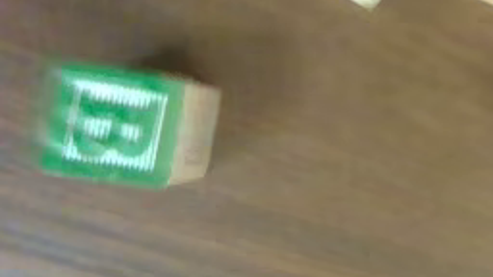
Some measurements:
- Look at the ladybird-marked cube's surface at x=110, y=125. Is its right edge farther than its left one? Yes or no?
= No
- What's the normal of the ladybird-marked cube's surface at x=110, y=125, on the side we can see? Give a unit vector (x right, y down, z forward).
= (-0.23, 0.00, -0.97)
